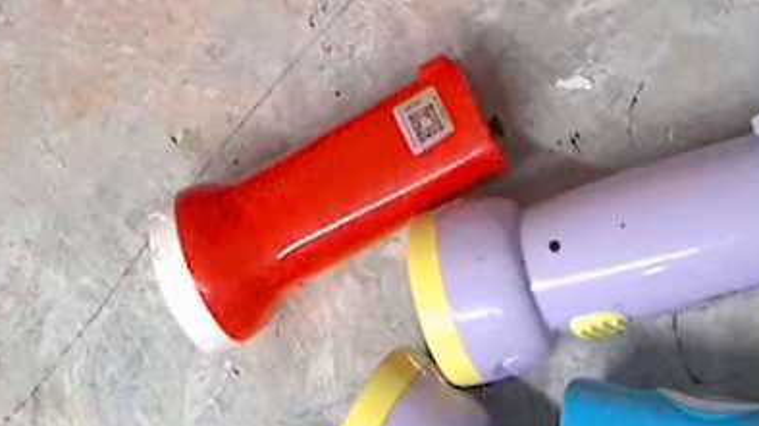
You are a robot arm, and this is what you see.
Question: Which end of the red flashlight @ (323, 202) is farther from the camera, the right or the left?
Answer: Left

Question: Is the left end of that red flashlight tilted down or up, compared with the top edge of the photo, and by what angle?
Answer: 30 degrees down

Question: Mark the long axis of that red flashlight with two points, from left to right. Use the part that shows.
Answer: (161, 295) and (484, 111)

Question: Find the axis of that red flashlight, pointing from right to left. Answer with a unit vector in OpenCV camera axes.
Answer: x=-0.88, y=0.46, z=0.13

